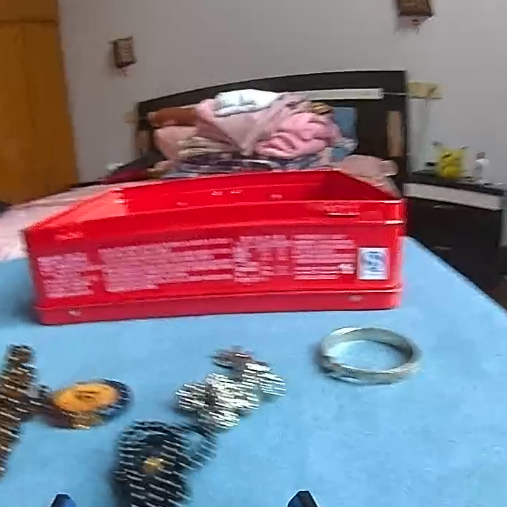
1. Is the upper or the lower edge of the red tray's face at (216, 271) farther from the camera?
lower
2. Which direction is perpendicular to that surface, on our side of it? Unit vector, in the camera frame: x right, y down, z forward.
(-0.01, 0.24, -0.97)
